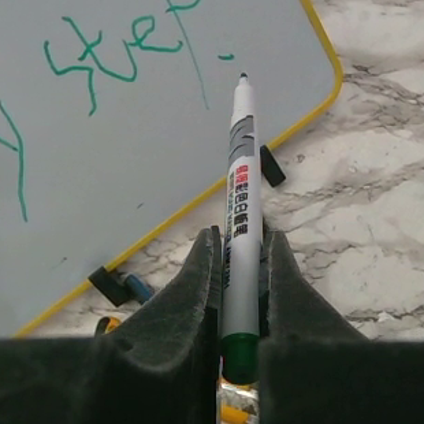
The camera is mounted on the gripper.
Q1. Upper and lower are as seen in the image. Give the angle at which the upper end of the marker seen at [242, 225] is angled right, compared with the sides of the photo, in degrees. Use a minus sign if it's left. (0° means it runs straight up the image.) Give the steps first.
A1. Ends: upper [245, 74]; lower [239, 383]
Result: 1

